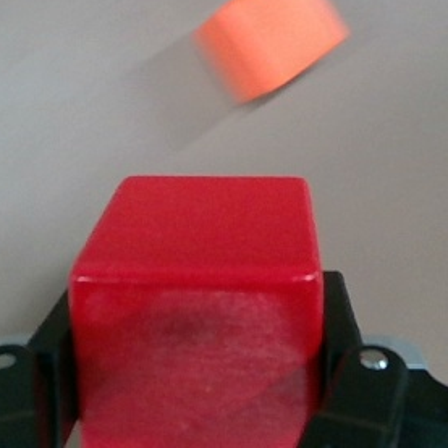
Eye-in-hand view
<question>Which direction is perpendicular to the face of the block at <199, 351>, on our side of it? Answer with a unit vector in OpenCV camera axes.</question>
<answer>[-0.09, 0.42, -0.90]</answer>
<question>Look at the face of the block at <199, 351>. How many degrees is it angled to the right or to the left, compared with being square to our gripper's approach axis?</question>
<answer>3° left.</answer>
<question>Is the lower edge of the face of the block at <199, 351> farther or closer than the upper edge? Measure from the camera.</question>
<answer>Farther.</answer>
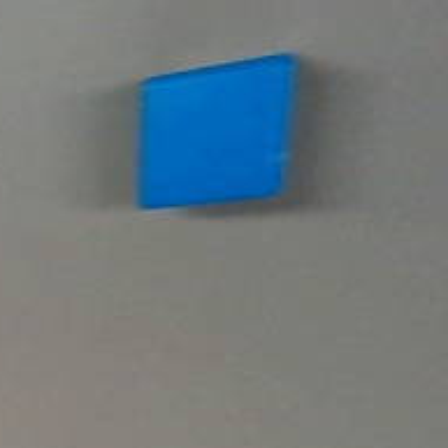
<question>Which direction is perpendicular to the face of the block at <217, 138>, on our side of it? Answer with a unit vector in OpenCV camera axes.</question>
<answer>[-0.10, 0.16, -0.98]</answer>
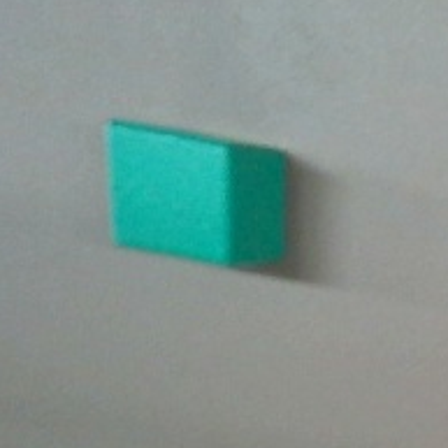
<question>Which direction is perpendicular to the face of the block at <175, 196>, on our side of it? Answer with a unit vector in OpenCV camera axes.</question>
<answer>[-0.45, 0.05, -0.89]</answer>
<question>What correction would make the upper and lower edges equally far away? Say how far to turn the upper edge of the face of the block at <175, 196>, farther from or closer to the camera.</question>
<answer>Turn it 2° farther from the camera.</answer>
